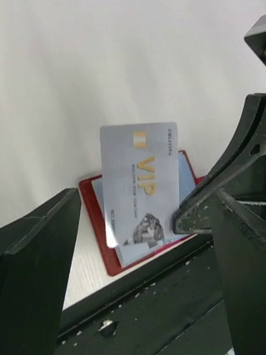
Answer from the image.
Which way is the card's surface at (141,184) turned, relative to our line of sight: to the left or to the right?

right

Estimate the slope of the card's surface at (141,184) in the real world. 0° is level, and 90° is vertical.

33°

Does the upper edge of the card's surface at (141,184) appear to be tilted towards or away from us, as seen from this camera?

towards

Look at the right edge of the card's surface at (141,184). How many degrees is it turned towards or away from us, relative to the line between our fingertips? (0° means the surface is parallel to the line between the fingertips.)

14° away

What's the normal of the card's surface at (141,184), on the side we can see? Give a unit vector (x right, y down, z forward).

(0.21, 0.25, -0.95)

